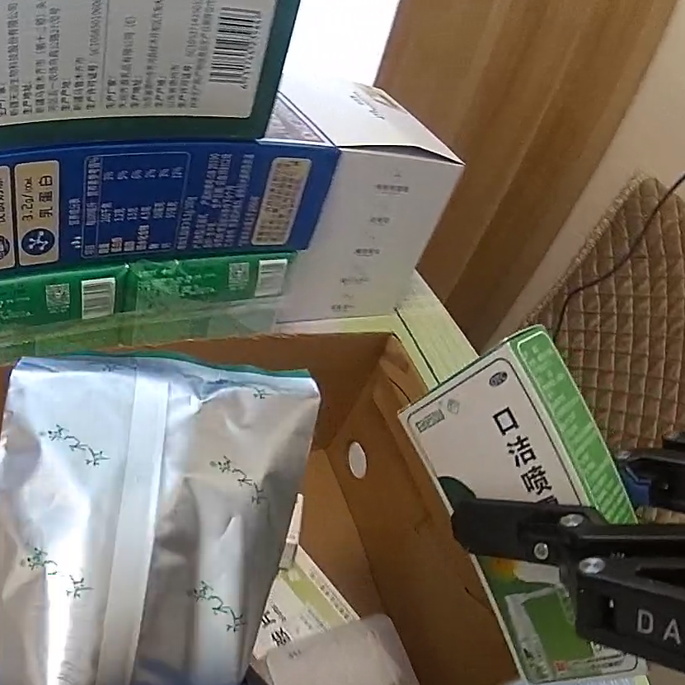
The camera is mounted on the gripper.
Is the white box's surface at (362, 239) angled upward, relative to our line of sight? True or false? False.
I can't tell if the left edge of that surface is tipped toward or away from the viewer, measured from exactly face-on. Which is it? Toward.
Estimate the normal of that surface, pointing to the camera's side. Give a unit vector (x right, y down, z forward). [0.40, 0.74, -0.55]
